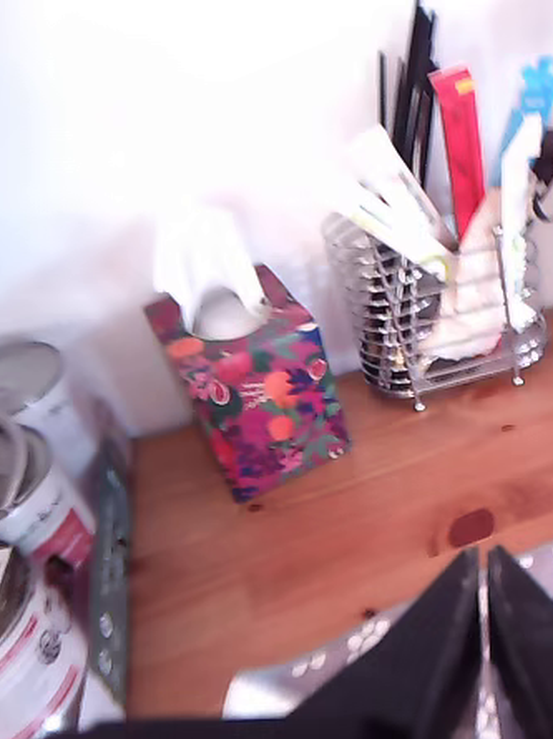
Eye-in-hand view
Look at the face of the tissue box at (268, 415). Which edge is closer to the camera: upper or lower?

upper

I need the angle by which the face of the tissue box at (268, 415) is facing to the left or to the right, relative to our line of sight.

24° right

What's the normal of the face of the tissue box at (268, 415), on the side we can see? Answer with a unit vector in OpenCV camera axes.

x=0.36, y=0.46, z=-0.81

